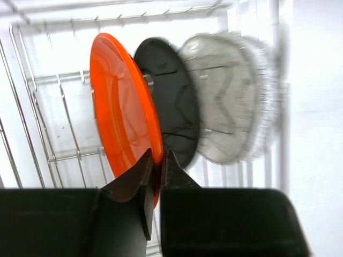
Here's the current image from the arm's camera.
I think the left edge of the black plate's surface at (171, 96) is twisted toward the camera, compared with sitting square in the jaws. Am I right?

no

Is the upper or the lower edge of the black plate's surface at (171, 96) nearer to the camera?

upper

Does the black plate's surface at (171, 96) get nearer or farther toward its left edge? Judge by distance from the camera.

farther

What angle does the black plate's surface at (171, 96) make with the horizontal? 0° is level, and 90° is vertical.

64 deg

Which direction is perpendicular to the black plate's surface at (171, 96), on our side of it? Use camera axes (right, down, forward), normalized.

[-0.80, 0.25, -0.55]

